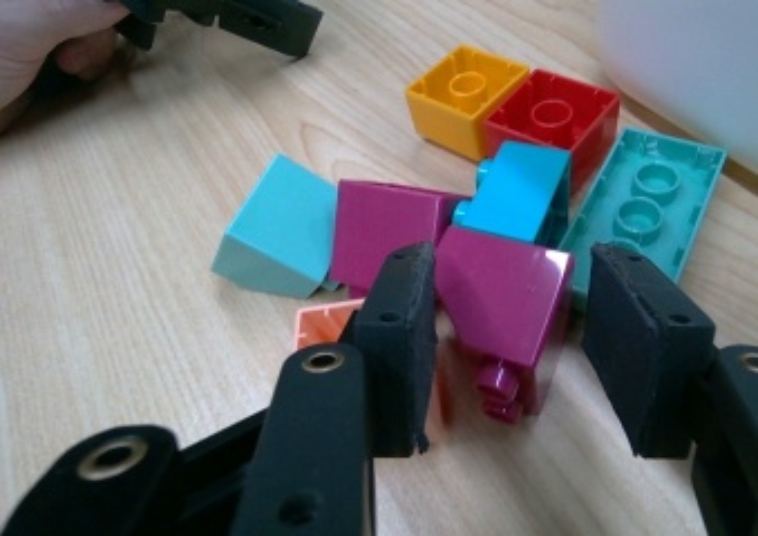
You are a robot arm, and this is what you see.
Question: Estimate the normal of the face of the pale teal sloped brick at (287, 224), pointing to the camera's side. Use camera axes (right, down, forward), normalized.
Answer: [0.36, -0.28, -0.89]

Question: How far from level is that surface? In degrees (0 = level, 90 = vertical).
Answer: 42 deg.

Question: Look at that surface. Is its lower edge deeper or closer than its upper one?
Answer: Closer.

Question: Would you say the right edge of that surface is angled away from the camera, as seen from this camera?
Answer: Yep.

